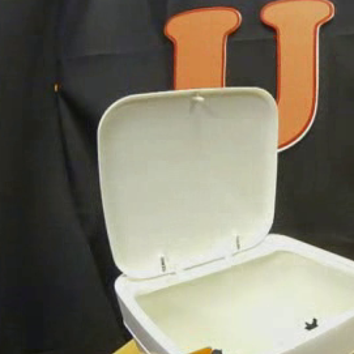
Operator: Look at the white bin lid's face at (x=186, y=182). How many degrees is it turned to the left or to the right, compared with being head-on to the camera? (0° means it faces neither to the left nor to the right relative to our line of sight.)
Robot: 29 degrees right
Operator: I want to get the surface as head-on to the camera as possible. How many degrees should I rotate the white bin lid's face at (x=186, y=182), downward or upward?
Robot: Turn it 18 degrees up
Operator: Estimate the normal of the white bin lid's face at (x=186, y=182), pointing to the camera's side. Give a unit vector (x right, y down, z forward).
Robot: x=0.45, y=0.27, z=-0.85
